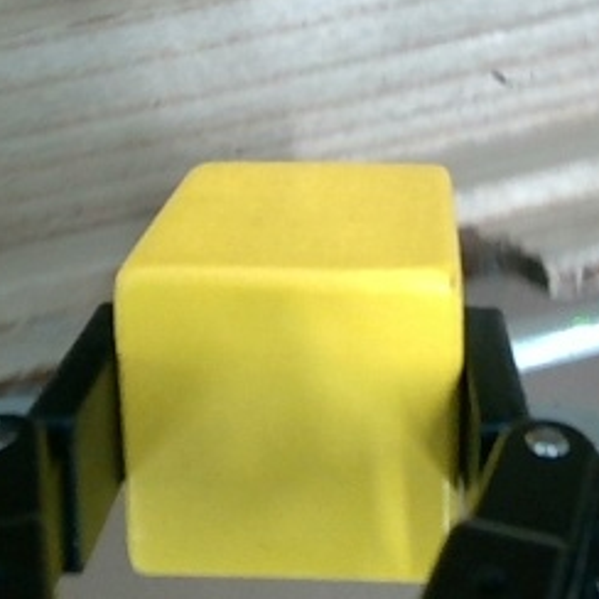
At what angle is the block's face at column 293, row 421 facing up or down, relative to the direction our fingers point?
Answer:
1° down
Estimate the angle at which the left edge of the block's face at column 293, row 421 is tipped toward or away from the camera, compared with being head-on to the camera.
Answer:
6° away from the camera
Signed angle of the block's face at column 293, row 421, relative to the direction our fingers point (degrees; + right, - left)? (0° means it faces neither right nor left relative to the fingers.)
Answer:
-2
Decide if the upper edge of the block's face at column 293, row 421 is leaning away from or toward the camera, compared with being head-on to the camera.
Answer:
toward the camera
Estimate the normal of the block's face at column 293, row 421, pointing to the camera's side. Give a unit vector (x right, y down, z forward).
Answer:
x=-0.09, y=0.41, z=-0.91
